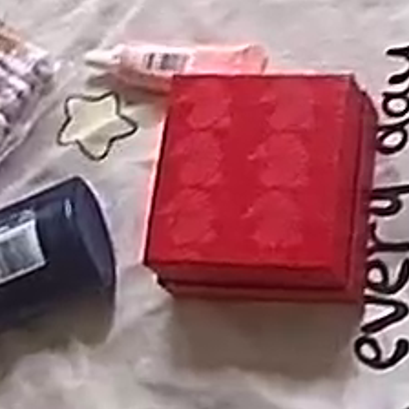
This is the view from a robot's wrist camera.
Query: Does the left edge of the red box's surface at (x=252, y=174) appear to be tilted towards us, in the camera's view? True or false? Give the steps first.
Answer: Normal (right, down, forward): (-0.37, -0.35, -0.86)
Result: False.
